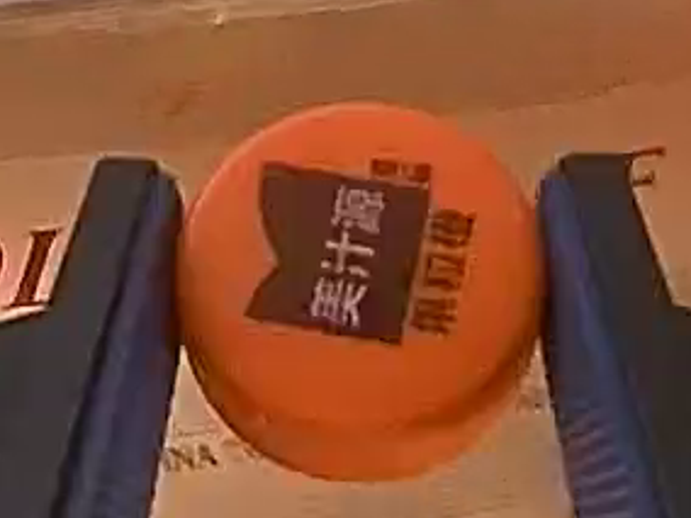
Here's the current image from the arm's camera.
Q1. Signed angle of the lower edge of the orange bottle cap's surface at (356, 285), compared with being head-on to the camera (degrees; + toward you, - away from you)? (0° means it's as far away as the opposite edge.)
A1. 18

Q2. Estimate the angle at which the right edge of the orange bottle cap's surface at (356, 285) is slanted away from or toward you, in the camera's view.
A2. away from me by 5 deg

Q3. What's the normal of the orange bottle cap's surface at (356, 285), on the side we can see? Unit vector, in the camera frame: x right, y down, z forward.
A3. x=0.07, y=-0.32, z=-0.95

